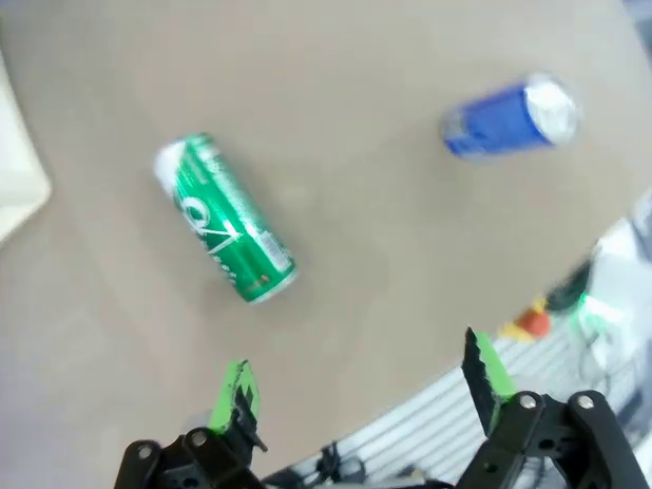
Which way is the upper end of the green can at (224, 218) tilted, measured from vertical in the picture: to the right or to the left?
left
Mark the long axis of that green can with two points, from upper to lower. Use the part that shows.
(172, 142) and (278, 292)
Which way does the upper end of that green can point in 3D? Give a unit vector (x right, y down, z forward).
[-0.56, -0.81, -0.17]
